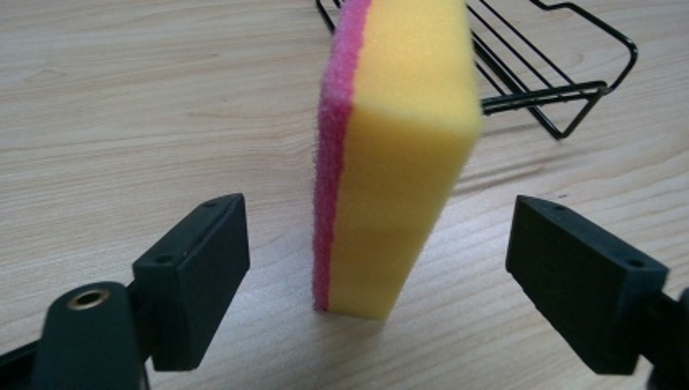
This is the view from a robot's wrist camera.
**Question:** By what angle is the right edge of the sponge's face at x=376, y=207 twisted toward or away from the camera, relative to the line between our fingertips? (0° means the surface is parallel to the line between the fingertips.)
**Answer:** 8° toward the camera

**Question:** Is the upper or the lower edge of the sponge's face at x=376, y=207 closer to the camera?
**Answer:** the upper edge

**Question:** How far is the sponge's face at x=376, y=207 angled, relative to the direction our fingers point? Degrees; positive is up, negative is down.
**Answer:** -35

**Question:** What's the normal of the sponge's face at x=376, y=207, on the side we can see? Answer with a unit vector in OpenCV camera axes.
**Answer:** (-0.14, 0.79, -0.60)

